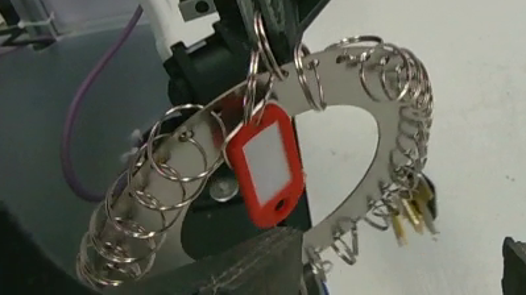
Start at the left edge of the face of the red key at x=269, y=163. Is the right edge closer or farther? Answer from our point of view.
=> Farther.
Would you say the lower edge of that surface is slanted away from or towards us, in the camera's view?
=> Away from us.
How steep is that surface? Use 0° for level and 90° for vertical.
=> 83 degrees.
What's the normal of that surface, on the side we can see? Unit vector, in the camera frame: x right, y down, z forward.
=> [0.49, 0.51, -0.70]
